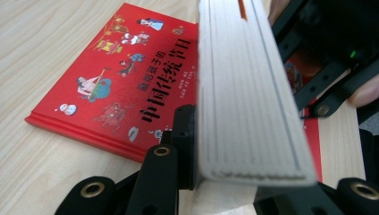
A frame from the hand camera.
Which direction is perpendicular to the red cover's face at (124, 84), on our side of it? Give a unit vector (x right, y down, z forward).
(0.13, -0.49, -0.86)
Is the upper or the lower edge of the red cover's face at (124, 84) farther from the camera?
upper
